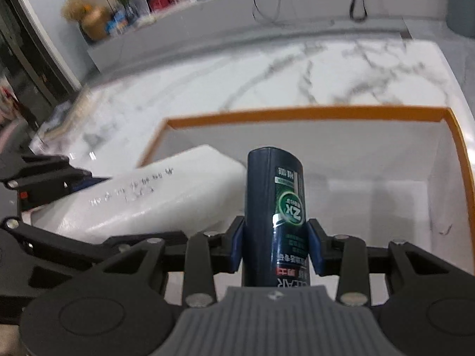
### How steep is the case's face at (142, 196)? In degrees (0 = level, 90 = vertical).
28°

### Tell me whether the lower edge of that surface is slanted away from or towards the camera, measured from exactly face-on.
towards

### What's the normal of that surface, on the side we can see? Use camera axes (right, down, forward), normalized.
x=0.05, y=-0.79, z=-0.61

